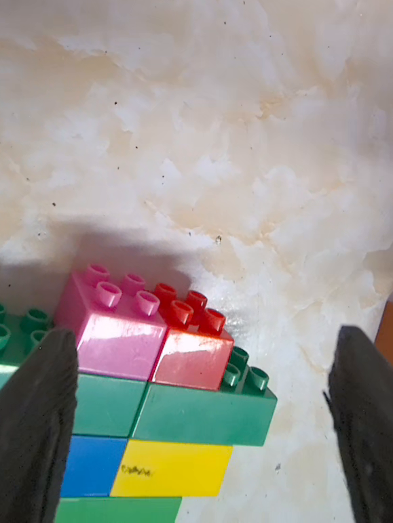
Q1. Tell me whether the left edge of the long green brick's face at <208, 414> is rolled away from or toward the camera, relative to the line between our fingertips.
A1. toward the camera

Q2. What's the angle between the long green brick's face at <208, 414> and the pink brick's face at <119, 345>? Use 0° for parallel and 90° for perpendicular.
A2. 1°

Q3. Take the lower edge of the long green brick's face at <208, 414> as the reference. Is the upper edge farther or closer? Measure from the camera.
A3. closer

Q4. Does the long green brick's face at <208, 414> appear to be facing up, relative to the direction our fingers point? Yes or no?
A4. yes

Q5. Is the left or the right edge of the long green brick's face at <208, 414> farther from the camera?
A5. the right edge

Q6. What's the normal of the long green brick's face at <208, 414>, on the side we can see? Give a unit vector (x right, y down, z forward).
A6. [0.46, 0.36, -0.81]

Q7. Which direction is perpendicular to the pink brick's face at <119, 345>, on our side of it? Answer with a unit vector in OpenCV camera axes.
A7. [0.44, 0.35, -0.82]

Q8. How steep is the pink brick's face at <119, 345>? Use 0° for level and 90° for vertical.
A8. 1°

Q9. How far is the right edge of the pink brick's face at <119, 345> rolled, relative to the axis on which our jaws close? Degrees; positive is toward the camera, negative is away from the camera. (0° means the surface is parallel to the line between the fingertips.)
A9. -27

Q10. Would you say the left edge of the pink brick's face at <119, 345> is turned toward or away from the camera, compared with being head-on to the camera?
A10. toward the camera

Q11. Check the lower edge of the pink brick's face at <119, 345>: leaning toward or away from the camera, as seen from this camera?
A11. away from the camera

